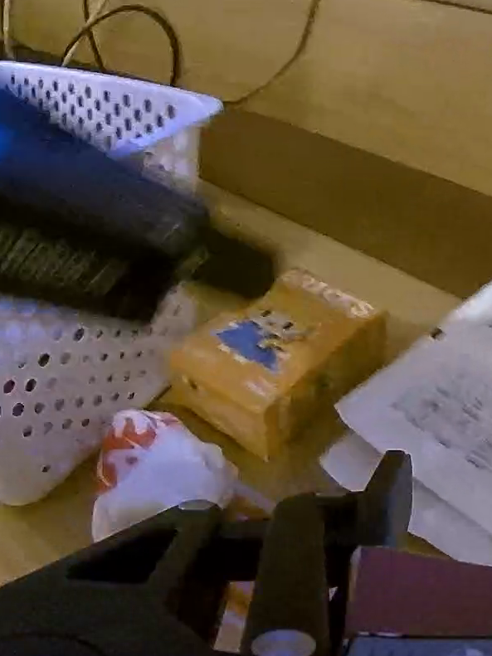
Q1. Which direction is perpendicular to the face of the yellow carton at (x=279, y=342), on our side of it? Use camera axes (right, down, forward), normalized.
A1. [-0.08, -0.78, -0.63]

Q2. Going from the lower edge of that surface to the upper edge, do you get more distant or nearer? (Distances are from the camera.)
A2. More distant.

